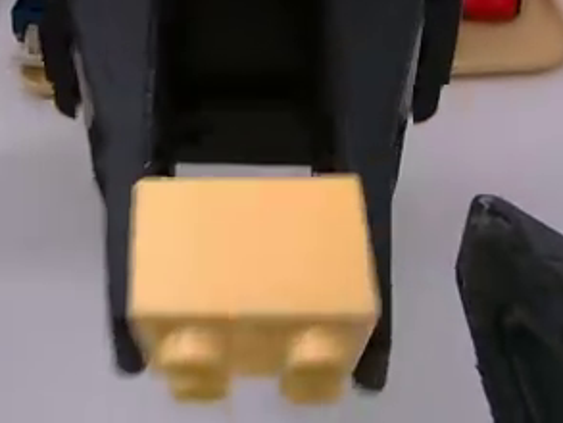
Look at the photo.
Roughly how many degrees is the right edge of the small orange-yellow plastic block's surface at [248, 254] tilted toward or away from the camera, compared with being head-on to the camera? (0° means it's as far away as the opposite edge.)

Away by 1°.

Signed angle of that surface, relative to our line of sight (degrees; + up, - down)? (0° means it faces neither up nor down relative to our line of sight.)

18

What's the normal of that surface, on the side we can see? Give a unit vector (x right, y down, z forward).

x=0.06, y=-0.36, z=-0.93

